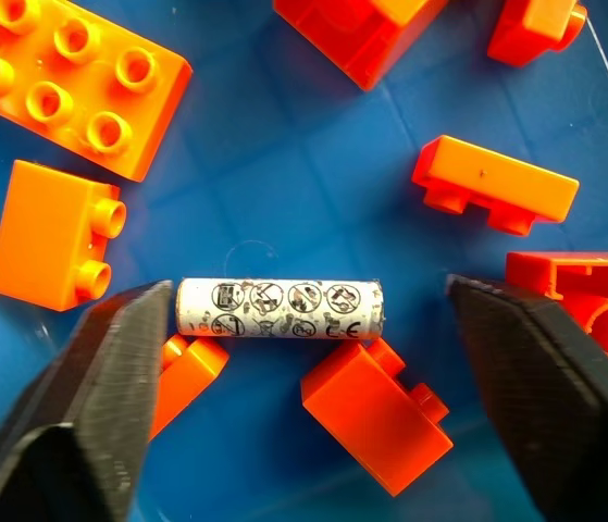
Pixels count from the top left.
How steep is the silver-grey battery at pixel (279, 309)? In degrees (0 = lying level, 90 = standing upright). 1°
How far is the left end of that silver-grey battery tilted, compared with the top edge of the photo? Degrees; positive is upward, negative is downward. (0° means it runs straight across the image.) 2
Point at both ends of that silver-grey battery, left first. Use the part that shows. (175, 306) and (383, 312)
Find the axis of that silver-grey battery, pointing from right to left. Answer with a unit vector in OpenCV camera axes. (-1.00, -0.02, -0.01)
